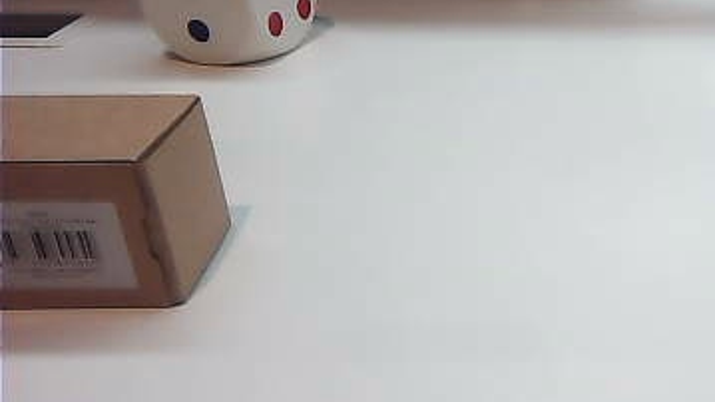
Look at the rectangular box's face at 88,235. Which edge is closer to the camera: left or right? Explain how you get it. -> Normal (right, down, forward): [-0.22, 0.47, -0.86]
Result: right
